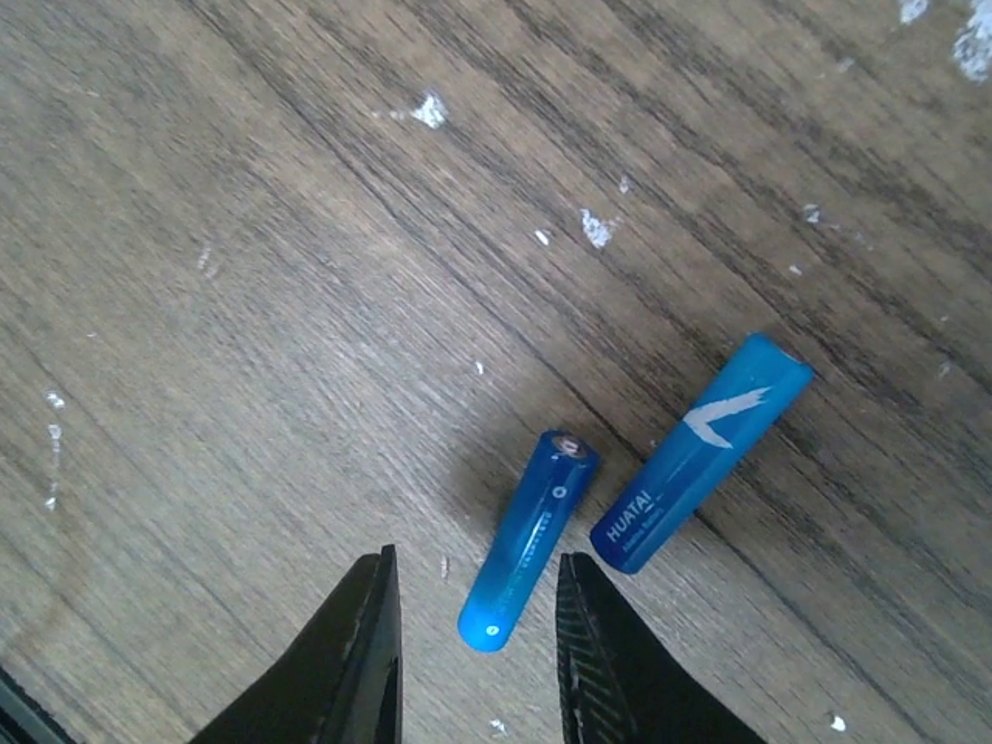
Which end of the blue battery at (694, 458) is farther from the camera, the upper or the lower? The lower end
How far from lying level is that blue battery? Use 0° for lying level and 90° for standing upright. 1°
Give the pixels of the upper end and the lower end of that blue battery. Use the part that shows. (786, 350) and (606, 562)
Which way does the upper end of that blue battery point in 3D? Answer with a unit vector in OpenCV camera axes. x=0.51, y=-0.79, z=-0.35
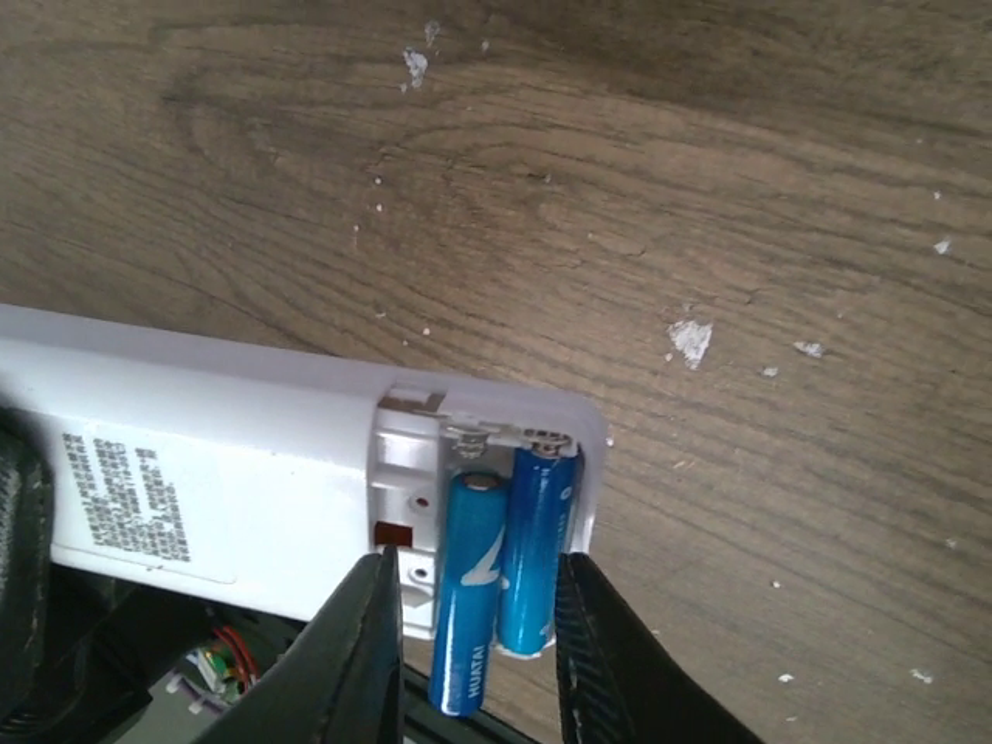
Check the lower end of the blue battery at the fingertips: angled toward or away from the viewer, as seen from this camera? Away from the viewer
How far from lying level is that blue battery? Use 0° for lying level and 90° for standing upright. 8°
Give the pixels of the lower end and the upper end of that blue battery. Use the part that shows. (453, 715) and (481, 472)
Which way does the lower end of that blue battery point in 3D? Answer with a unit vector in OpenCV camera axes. x=-0.11, y=0.97, z=0.23
